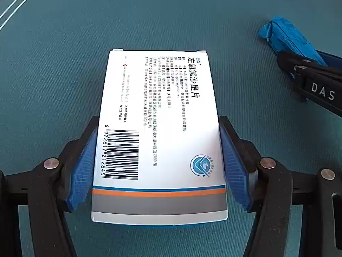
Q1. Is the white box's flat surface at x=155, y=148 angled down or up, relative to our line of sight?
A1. up

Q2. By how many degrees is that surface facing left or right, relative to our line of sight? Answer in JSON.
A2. {"direction": "right", "degrees": 3}

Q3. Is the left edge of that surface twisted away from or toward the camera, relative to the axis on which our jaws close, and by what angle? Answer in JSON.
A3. {"direction": "toward", "degrees": 3}

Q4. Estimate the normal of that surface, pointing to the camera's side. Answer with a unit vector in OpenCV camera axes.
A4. x=0.11, y=-0.33, z=-0.94

